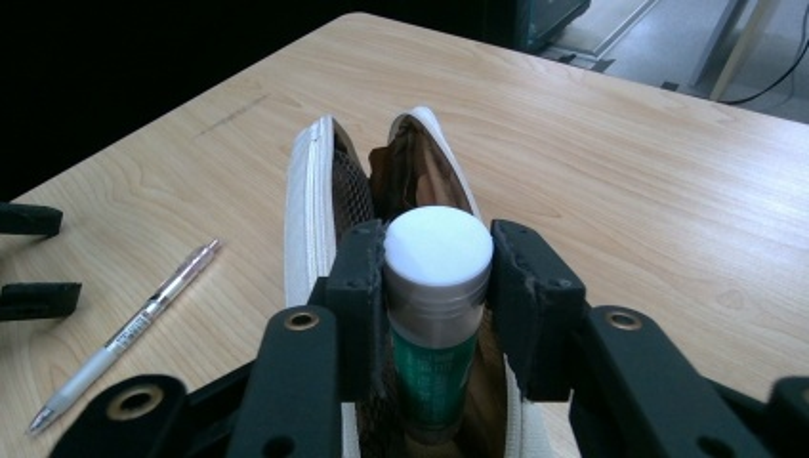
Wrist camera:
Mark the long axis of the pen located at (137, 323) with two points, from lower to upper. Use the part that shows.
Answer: (29, 434) and (217, 240)
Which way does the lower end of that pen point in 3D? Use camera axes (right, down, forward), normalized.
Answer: [-0.47, 0.71, -0.52]
